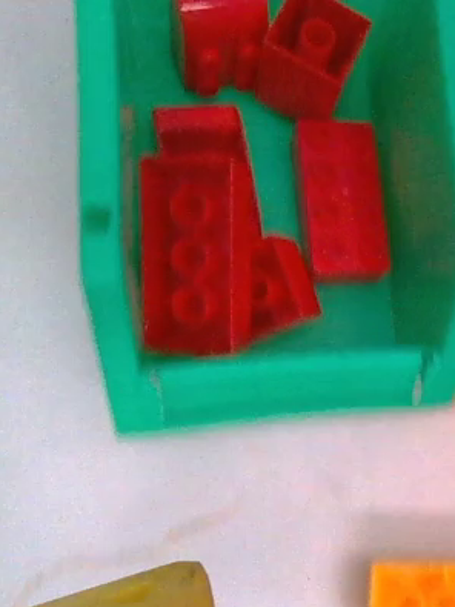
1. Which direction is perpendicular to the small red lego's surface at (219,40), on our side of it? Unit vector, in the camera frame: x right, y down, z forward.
x=0.19, y=0.87, z=-0.45
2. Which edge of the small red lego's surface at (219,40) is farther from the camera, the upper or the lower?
Lower.
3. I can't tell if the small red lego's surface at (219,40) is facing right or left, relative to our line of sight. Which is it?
Right.
